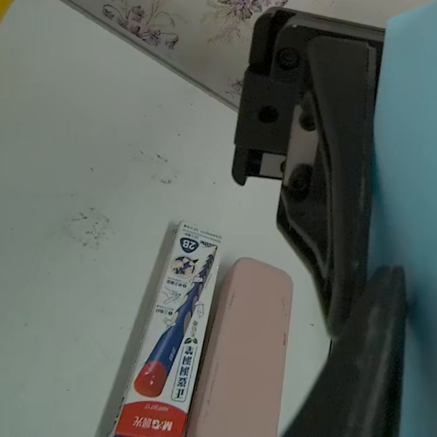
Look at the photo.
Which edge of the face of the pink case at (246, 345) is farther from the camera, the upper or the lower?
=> the upper edge
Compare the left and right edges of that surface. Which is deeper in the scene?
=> the right edge
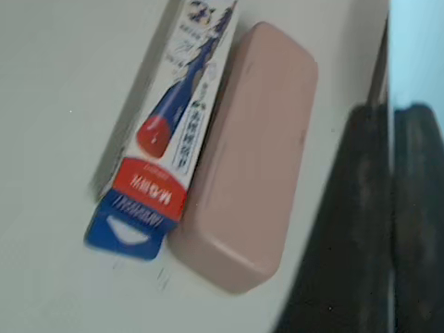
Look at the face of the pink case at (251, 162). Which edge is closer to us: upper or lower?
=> the lower edge
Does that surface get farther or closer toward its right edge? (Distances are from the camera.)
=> farther
